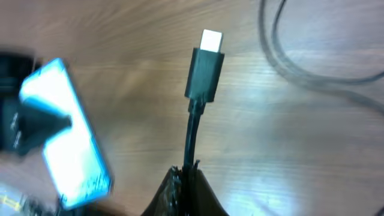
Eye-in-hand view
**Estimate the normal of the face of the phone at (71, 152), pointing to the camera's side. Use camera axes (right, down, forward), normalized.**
x=-0.23, y=0.11, z=-0.97

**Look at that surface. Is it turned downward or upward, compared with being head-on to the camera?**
Downward.

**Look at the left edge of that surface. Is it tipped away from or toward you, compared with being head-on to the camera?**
Away from me.

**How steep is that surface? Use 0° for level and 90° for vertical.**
11°.

